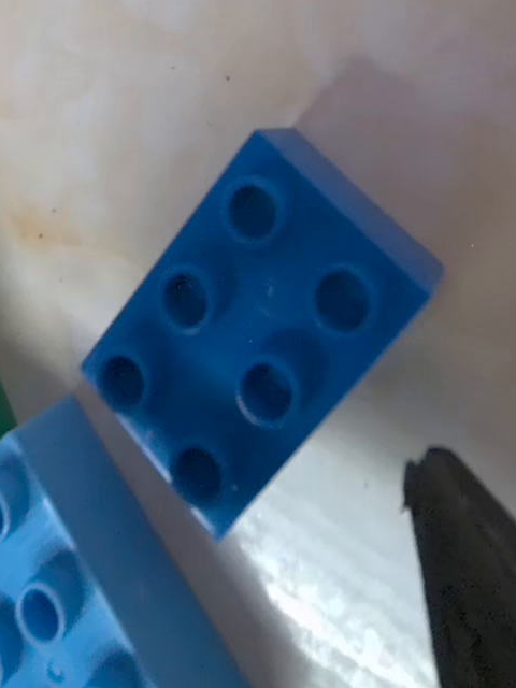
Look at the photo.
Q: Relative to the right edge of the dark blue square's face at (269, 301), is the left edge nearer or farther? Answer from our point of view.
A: Farther
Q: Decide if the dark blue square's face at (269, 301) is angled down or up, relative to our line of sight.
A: Down
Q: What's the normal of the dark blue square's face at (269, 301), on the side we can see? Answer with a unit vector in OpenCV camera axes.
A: [-0.30, 0.24, -0.92]
